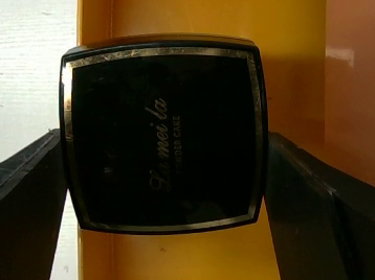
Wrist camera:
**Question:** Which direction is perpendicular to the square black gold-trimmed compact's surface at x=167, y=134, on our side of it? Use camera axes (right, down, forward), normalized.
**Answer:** (0.06, 0.32, -0.95)

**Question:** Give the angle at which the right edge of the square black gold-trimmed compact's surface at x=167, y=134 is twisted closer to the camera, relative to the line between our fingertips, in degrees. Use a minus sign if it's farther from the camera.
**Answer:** -1

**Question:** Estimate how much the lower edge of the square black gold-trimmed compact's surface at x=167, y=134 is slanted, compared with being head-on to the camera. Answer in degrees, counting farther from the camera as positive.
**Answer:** 18

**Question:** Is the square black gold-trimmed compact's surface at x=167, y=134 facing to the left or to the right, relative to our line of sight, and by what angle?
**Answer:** Right by 1°.

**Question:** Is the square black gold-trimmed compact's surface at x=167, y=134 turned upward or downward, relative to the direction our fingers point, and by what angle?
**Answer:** Up by 38°.

